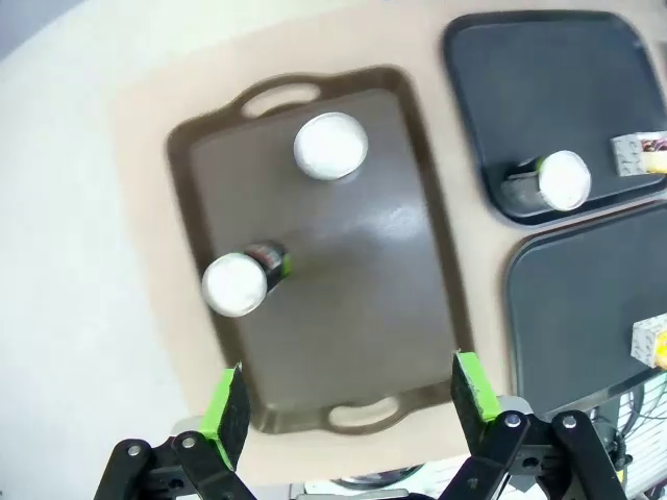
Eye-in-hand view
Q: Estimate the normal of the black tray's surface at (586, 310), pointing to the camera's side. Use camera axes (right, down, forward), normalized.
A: (-0.05, 0.13, -0.99)
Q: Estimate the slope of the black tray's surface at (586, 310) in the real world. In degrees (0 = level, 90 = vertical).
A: 1°
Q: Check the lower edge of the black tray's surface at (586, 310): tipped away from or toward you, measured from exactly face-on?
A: away
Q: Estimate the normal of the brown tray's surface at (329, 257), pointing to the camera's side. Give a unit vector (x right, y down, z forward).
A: (-0.06, 0.13, -0.99)
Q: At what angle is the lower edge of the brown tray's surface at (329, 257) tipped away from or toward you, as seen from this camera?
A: 9° away
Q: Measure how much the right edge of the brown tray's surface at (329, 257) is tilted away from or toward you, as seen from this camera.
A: 4° toward
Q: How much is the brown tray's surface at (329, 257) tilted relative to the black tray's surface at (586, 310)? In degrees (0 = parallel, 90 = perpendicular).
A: 0°
